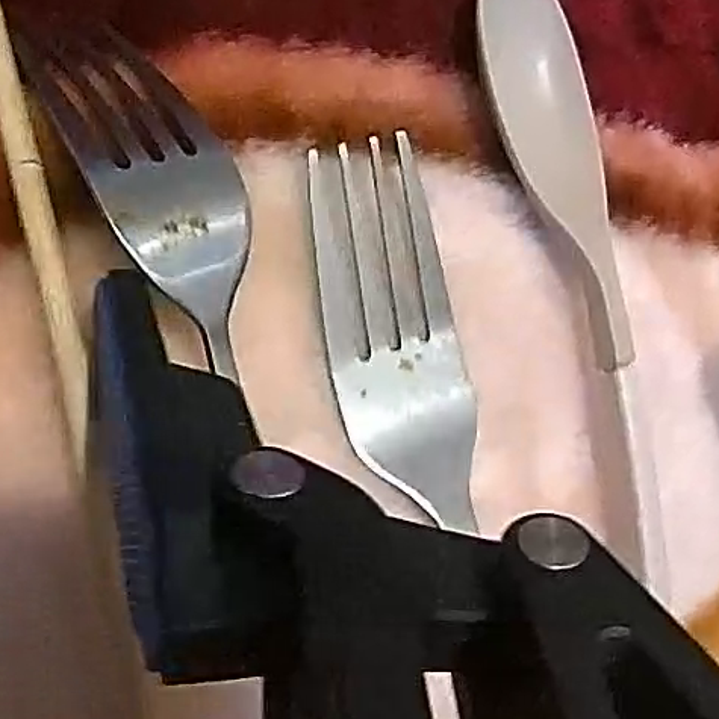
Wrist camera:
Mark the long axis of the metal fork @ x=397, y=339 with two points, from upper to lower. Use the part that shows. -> x=345, y=138 and x=439, y=541
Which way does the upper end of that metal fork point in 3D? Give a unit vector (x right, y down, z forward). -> (-0.24, -0.97, 0.08)
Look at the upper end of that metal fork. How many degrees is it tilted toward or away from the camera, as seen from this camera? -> Away by 5 deg.
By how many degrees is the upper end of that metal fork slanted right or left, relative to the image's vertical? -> Left by 13 deg.
